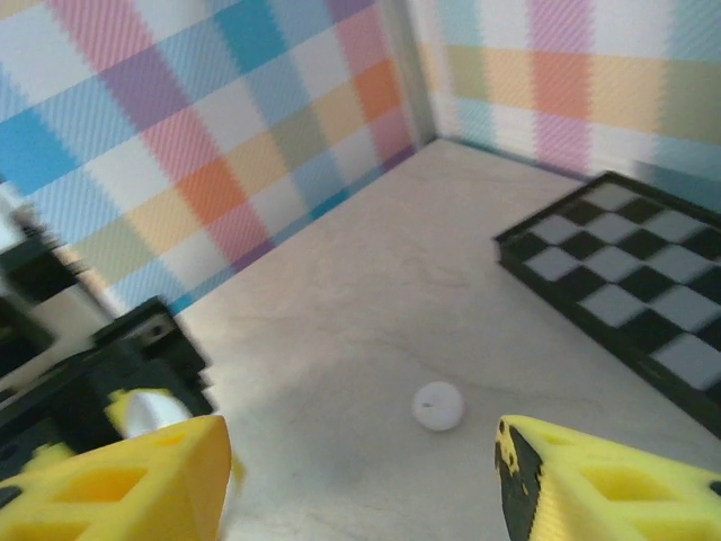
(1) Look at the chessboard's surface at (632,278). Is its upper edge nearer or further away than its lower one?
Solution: Further away
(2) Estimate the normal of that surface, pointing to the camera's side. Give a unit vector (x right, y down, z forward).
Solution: x=-0.32, y=-0.70, z=-0.64
